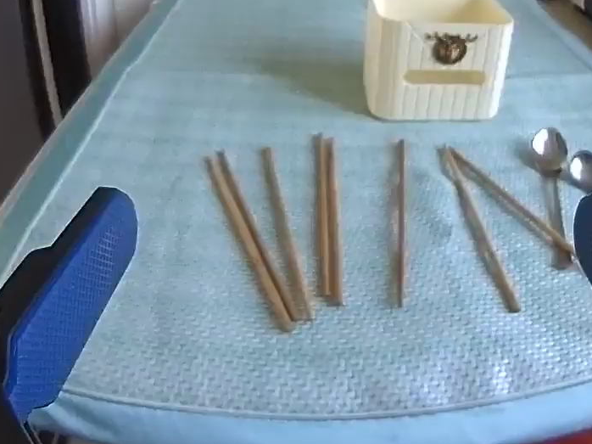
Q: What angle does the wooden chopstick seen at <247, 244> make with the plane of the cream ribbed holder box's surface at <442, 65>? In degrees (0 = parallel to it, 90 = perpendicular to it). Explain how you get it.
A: Ends: upper <208, 156>; lower <289, 331>
Axis, lower to upper (right, down, forward): [-0.36, -0.62, 0.70]
Other normal: [-0.03, 0.68, -0.74]
Result: 67°
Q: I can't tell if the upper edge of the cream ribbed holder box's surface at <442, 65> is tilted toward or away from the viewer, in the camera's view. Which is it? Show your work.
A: Normal (right, down, forward): [-0.03, 0.68, -0.74]
Result: toward
